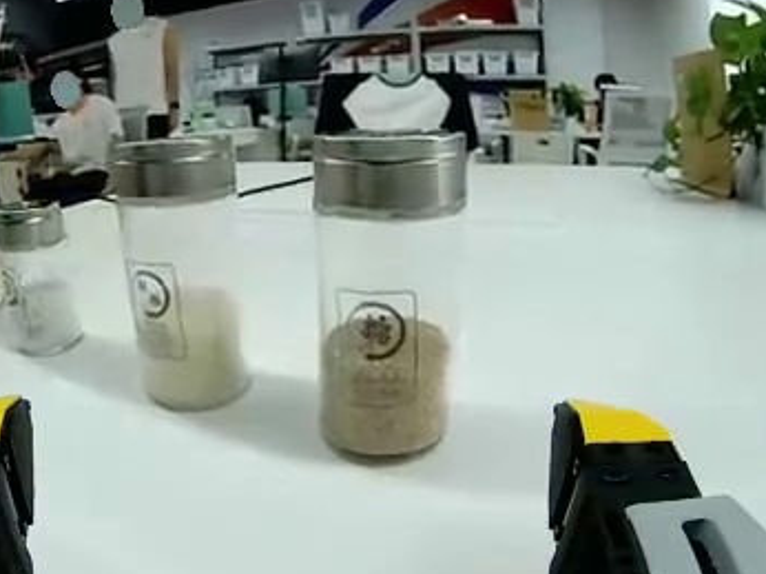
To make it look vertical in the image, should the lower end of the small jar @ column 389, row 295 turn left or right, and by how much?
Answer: turn it right by 4°
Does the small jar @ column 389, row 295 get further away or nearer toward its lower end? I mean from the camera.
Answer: further away
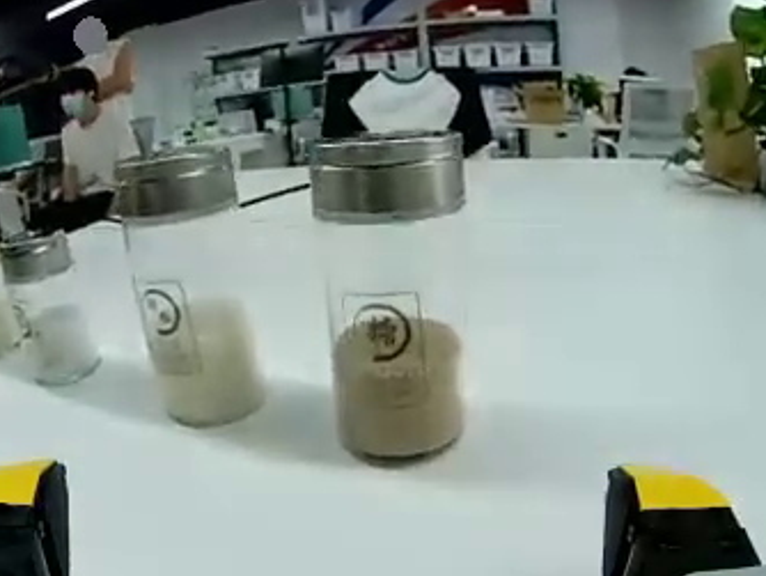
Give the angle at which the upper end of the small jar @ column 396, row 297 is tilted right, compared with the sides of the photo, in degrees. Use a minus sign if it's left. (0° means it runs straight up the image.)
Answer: -2
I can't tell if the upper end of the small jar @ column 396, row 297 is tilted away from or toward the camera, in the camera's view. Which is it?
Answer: toward
